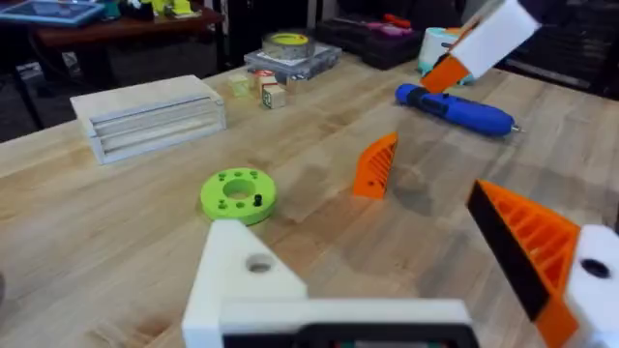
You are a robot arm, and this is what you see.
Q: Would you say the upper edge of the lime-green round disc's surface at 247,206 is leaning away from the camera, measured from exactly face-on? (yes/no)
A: yes
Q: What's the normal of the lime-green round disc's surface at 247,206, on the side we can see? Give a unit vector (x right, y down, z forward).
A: (0.07, -0.78, -0.62)
